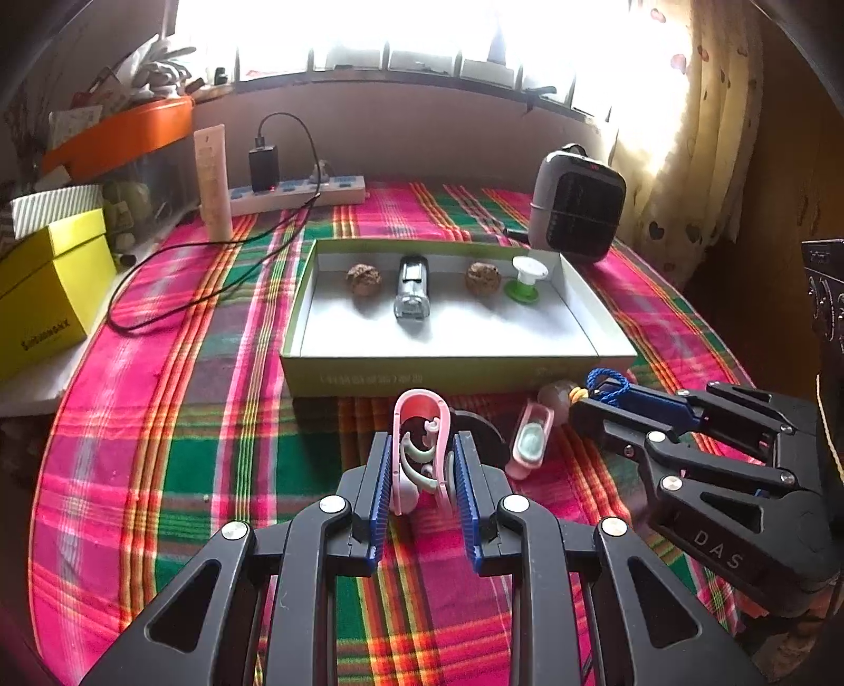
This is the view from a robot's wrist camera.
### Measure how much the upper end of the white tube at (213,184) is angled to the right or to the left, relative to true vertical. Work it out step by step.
Ends: upper (209,127); lower (221,242)
Axis, lower to upper (right, down, forward): [0.08, -0.78, -0.62]
Up: [0.11, -0.72, -0.69]
Result: right by 2 degrees

